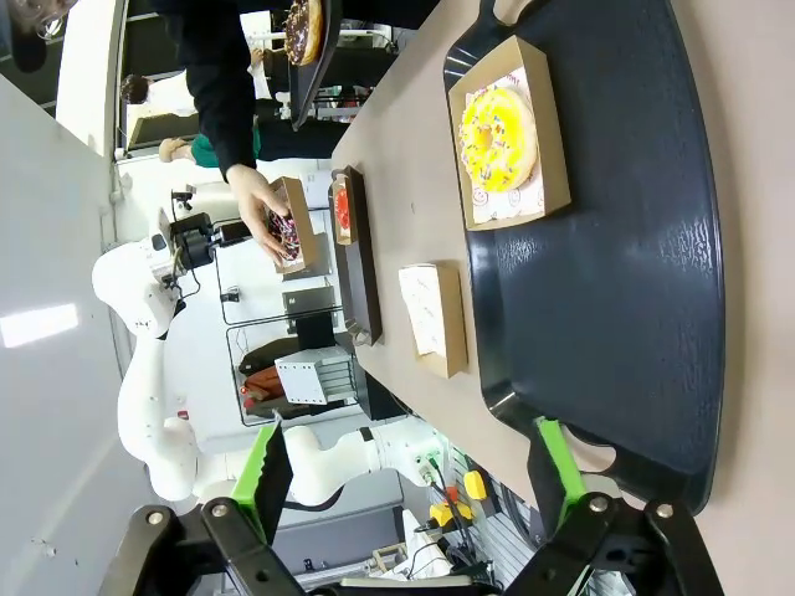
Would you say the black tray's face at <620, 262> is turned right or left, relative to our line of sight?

Left

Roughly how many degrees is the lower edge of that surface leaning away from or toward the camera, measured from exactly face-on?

Away by 7 deg

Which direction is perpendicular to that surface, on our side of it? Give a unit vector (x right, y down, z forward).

(-0.94, 0.14, -0.31)

